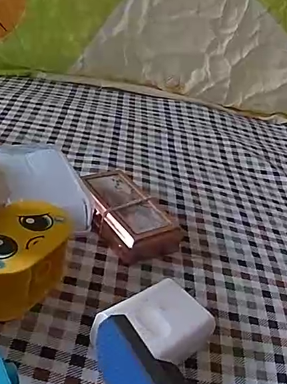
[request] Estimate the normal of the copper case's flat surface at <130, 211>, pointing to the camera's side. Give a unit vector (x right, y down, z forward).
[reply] [0.23, -0.83, -0.52]
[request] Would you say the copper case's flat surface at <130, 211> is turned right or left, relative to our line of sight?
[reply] right
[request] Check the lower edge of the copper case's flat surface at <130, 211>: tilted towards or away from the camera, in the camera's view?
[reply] towards
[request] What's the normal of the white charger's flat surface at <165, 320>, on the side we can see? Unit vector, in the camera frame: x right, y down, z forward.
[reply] [0.24, -0.85, -0.46]
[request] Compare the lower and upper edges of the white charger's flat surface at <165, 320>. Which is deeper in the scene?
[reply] upper
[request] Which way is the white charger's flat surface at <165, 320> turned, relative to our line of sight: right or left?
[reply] right
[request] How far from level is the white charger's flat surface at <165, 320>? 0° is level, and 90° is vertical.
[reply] 2 degrees
